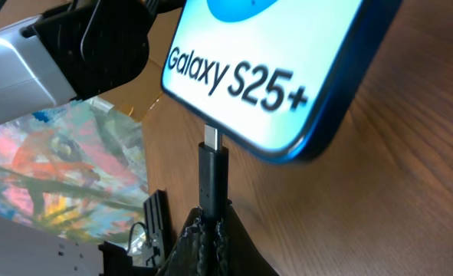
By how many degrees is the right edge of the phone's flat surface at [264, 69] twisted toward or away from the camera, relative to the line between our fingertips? 48 degrees toward
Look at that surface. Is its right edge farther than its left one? nope
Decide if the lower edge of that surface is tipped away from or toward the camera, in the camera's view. toward
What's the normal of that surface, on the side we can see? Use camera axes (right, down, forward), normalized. x=-0.69, y=-0.21, z=-0.69
